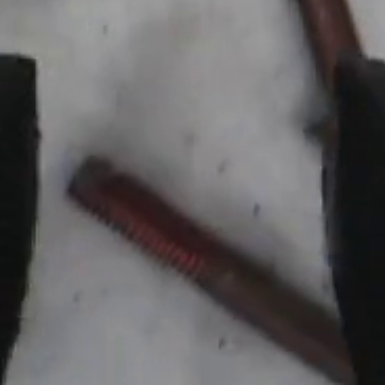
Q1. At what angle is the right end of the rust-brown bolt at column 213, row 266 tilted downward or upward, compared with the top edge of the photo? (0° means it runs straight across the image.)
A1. down by 35°

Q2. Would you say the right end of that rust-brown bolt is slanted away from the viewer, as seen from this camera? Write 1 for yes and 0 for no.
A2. 1

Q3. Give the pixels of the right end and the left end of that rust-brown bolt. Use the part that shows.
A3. column 360, row 369 and column 77, row 172

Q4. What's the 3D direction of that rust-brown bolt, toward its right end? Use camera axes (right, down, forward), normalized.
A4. x=0.83, y=0.54, z=0.15

